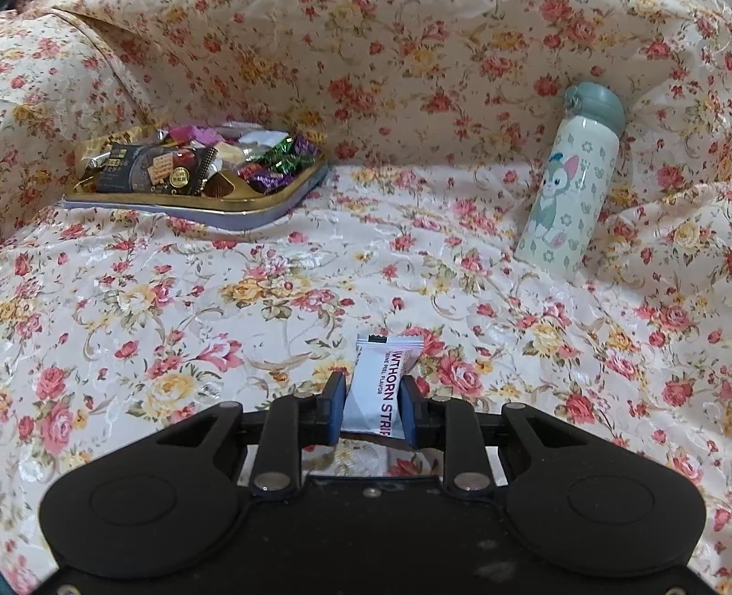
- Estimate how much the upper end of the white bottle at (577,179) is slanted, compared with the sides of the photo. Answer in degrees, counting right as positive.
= 18
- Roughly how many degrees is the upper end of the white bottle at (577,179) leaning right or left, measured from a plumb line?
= Left by 1 degree
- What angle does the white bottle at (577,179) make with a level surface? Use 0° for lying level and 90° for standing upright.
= 69 degrees
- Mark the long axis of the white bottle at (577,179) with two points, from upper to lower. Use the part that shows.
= (603,86) and (542,270)
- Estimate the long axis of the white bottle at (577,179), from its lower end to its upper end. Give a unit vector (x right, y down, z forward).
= (0.29, -0.88, -0.37)
